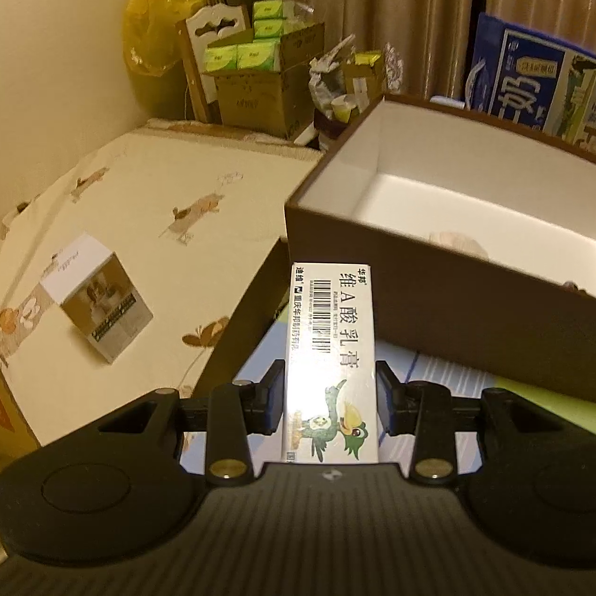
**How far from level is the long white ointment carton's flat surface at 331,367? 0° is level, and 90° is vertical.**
8°

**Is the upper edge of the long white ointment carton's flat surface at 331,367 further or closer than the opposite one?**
further

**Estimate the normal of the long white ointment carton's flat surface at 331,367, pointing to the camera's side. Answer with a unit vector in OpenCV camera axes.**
(-0.05, -0.50, -0.87)

